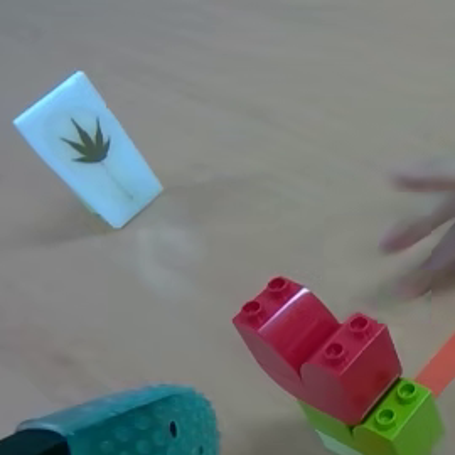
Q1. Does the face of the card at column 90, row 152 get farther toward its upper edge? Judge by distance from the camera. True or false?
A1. False

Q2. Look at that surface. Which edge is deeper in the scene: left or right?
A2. Right

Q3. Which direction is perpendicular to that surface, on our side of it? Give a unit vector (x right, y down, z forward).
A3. [0.65, 0.28, -0.71]

